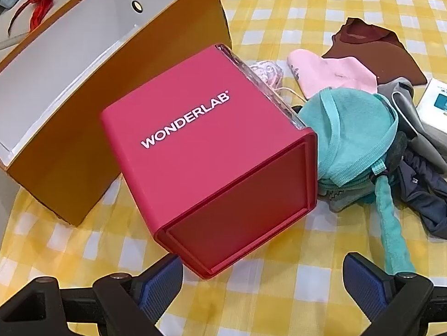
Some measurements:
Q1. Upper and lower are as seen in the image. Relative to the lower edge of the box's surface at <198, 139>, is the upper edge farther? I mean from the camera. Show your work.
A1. Normal (right, down, forward): x=-0.22, y=-0.51, z=-0.83
Result: Yep

